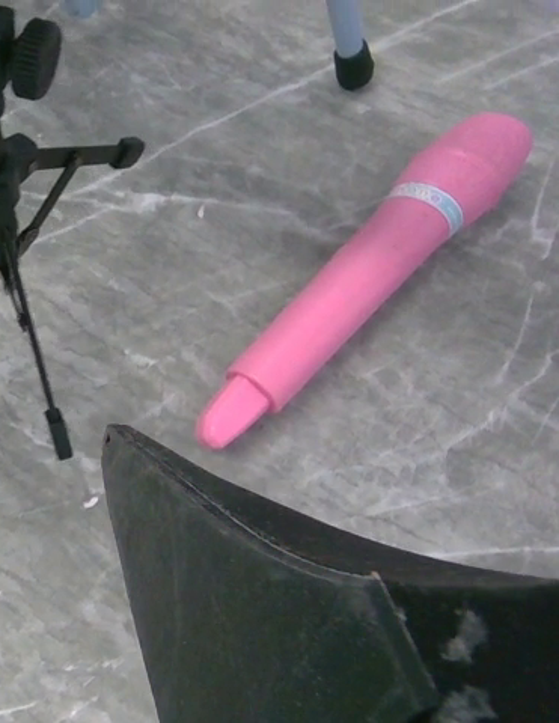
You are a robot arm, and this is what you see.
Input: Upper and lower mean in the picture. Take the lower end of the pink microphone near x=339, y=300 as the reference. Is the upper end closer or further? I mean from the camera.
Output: Further.
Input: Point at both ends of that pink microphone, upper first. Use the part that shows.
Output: x=518, y=120 and x=200, y=441
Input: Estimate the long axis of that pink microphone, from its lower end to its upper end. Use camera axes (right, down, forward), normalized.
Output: (0.60, -0.69, 0.40)
